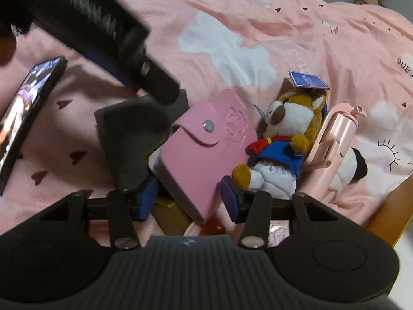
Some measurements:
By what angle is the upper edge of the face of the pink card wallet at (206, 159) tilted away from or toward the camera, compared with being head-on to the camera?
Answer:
8 deg away from the camera
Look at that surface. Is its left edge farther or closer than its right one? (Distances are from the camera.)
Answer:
closer
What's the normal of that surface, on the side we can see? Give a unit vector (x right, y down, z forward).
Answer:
[0.67, -0.12, -0.73]
